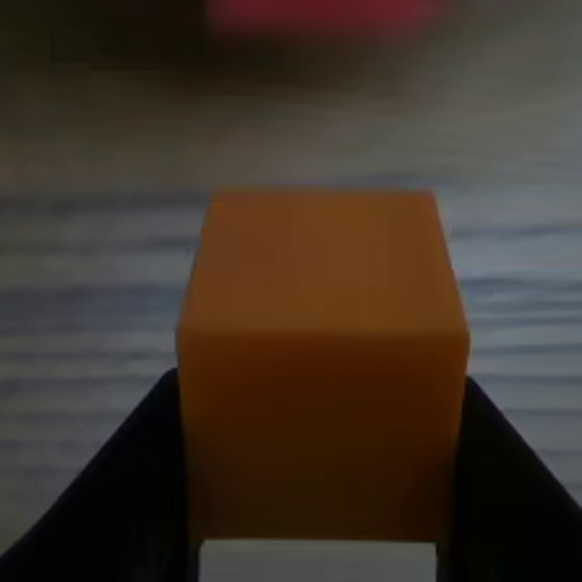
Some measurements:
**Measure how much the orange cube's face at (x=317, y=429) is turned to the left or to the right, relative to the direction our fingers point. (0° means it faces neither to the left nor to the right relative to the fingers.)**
to the right by 3°

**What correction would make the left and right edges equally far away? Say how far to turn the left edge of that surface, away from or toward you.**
0°

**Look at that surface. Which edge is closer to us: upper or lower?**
the upper edge

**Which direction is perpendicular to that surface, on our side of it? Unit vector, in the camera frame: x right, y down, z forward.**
[-0.03, 0.47, -0.88]

